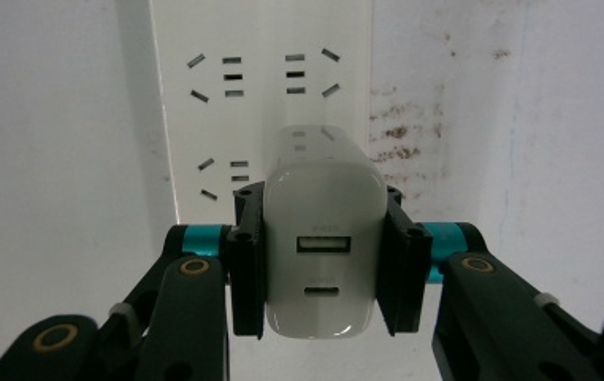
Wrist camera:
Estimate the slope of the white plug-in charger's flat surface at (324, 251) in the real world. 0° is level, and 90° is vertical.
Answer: 1 degree
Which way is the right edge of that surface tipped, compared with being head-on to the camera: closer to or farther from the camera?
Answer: Farther from the camera
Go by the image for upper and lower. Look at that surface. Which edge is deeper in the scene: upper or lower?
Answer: The lower edge
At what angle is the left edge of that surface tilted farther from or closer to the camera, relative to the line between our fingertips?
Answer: 1 degree closer to the camera
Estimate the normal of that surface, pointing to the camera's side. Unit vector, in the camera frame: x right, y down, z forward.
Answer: x=0.08, y=0.29, z=-0.95
